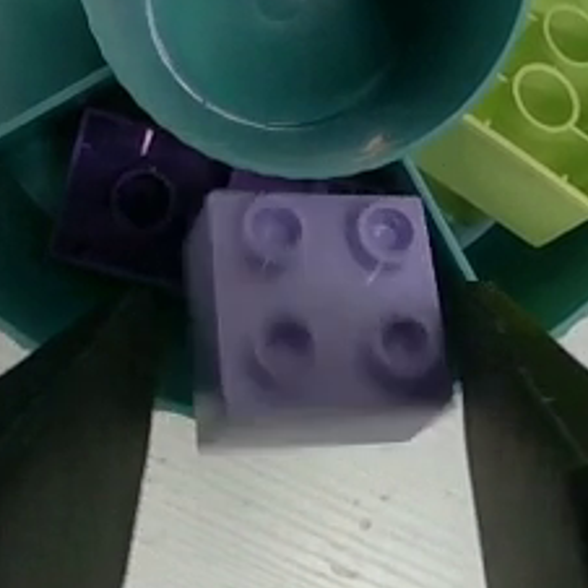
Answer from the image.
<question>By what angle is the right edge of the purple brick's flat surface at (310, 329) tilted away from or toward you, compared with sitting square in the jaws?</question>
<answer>away by 19°</answer>
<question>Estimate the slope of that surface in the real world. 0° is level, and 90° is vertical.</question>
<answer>23°</answer>
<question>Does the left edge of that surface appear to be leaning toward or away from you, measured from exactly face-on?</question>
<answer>toward</answer>
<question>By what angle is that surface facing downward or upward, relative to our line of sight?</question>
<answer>up by 5°</answer>
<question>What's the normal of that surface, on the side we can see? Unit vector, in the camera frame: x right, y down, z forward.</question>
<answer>(0.27, -0.12, -0.96)</answer>
